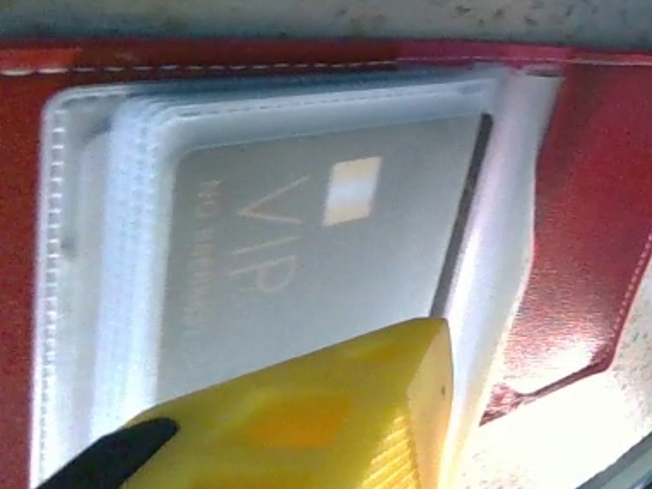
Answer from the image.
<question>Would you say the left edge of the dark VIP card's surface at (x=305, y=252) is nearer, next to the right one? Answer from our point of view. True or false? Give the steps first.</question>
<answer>Normal (right, down, forward): [0.48, 0.53, -0.69]
Result: True</answer>
